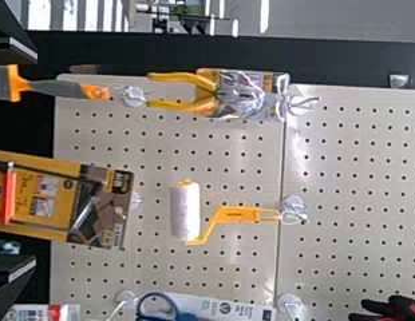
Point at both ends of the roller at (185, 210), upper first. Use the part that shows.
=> (184, 179) and (186, 241)
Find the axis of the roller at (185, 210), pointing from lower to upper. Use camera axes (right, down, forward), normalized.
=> (-0.02, -0.99, -0.15)
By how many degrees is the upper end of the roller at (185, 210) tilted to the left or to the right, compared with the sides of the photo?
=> 2 degrees left.
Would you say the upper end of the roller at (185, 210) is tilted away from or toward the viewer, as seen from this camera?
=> Toward.
